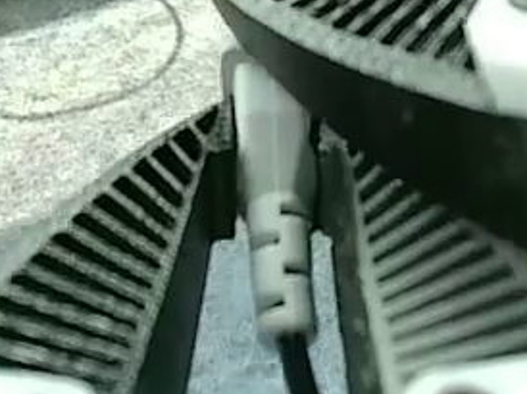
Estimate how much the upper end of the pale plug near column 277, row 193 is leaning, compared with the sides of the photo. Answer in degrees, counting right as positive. -5
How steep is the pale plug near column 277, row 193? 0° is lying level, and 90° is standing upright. 17°
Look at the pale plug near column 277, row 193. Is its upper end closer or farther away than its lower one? farther away
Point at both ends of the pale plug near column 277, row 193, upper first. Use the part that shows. column 264, row 58 and column 290, row 339
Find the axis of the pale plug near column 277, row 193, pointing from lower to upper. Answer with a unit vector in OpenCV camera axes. [-0.08, -0.88, 0.47]
